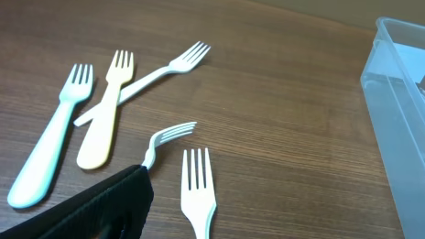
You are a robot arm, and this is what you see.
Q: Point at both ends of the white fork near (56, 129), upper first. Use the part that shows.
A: (87, 64) and (19, 207)
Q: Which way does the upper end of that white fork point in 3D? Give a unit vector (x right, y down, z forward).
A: [-0.07, -0.70, 0.71]
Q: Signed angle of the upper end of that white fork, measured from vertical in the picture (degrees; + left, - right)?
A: -26
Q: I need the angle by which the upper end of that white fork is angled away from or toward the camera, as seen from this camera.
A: 43 degrees away from the camera.
